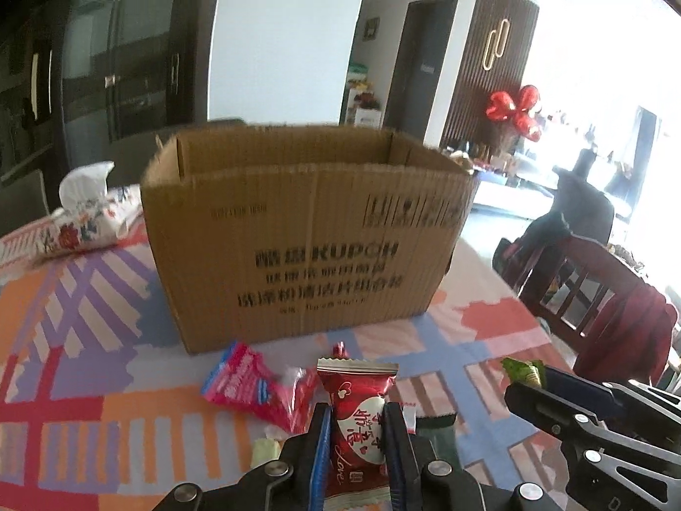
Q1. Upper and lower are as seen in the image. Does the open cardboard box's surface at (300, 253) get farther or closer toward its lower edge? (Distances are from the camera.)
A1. farther

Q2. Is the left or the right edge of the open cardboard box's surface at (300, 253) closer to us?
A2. the left edge

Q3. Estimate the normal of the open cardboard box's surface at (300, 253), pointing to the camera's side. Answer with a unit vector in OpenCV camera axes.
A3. [0.30, 0.58, -0.75]

